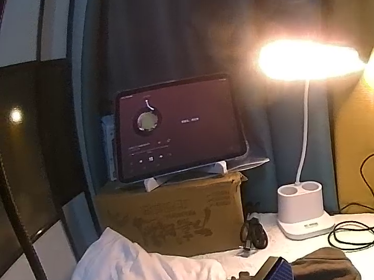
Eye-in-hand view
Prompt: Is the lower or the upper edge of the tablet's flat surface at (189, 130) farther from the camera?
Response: The upper edge.

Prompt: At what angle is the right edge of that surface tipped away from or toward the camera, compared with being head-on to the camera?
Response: Toward the camera by 2°.

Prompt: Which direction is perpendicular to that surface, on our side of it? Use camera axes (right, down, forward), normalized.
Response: [-0.05, -0.42, -0.91]

